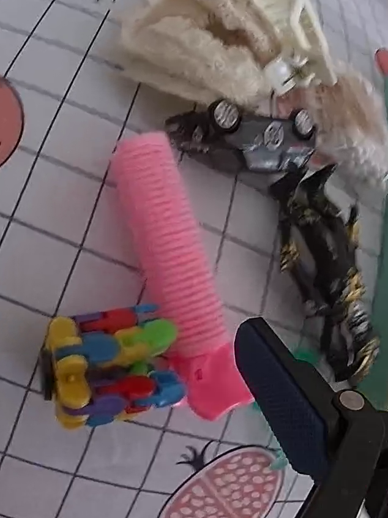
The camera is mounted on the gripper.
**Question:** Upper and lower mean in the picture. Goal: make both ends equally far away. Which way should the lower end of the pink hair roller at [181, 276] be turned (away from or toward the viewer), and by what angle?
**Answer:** Turn it away from the viewer by 2°.

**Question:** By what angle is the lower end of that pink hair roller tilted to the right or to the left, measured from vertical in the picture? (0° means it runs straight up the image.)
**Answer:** Right by 18°.

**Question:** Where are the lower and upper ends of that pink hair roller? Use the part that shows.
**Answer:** [221, 417] and [132, 136]

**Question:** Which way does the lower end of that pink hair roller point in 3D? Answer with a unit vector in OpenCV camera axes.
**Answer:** x=0.32, y=0.94, z=-0.06

